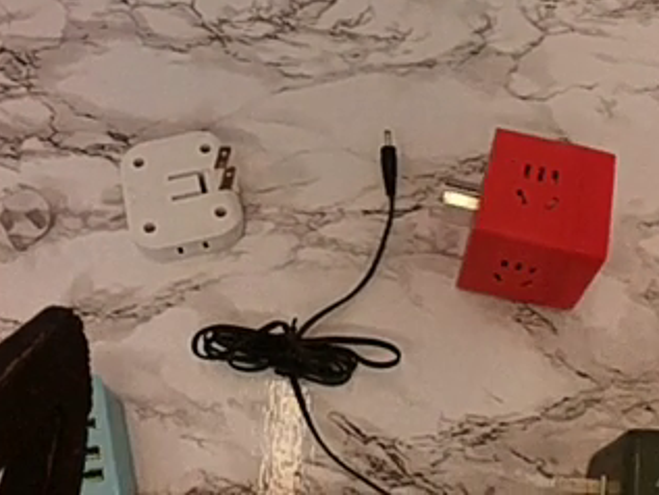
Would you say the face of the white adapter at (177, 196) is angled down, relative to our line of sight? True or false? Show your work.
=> Normal (right, down, forward): x=-0.01, y=-0.47, z=-0.88
Result: False
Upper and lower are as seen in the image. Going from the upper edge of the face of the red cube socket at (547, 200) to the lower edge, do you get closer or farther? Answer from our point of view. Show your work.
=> Normal (right, down, forward): x=0.00, y=-0.45, z=-0.89
Result: Closer
